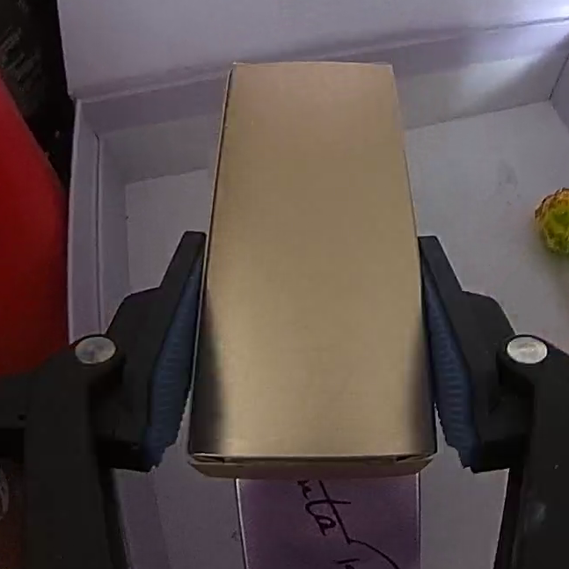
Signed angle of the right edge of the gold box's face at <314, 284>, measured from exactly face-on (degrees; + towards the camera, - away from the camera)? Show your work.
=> Normal (right, down, forward): x=-0.05, y=-0.37, z=-0.93
Result: 0
